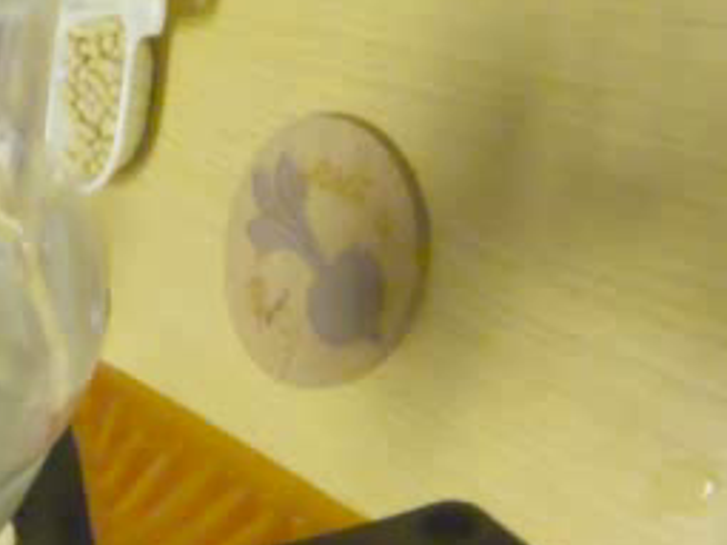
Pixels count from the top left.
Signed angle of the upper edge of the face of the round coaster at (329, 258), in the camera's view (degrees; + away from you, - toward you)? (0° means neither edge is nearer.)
-10
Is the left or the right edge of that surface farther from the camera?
left
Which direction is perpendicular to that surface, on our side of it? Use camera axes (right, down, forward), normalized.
[-0.73, 0.13, -0.67]
